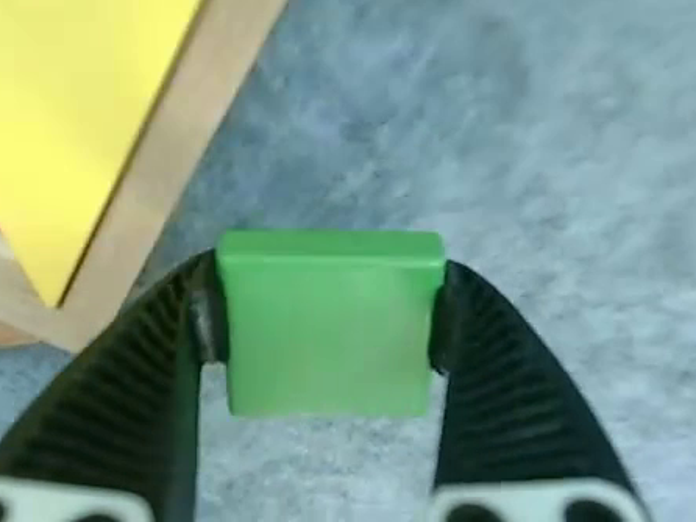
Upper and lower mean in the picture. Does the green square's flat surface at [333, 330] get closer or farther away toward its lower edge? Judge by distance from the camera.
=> farther away
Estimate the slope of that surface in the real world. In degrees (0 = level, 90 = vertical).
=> 9 degrees
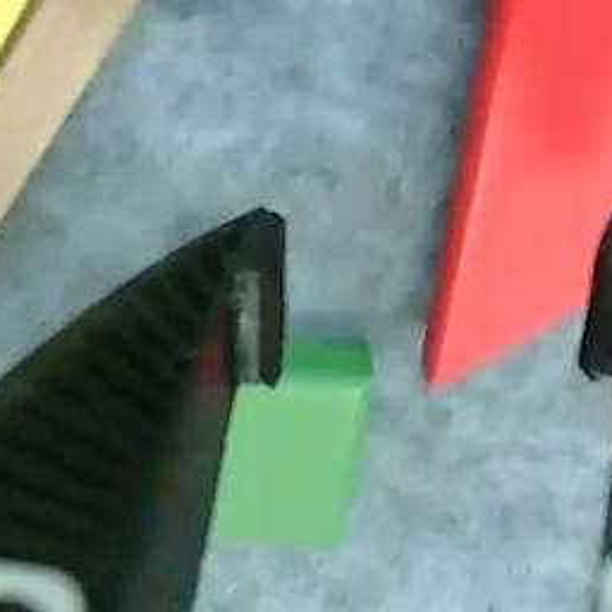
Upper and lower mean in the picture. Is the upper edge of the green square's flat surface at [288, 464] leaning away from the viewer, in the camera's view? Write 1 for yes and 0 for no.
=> 0
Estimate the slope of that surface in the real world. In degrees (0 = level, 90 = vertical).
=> 5 degrees
